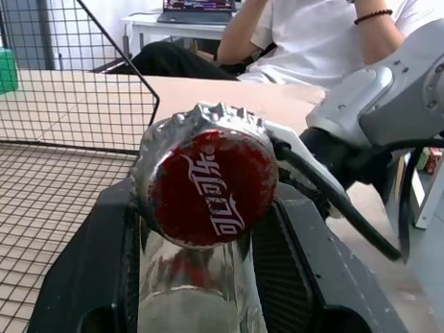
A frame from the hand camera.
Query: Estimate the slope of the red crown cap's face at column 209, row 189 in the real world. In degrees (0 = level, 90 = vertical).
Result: 79 deg
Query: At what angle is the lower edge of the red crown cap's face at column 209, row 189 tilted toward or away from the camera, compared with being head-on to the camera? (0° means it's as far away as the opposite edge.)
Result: 22 deg away
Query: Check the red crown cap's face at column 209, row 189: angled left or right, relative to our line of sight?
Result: Right
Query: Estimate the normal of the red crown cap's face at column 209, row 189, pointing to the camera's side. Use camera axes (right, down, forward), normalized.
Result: x=0.20, y=0.31, z=-0.93
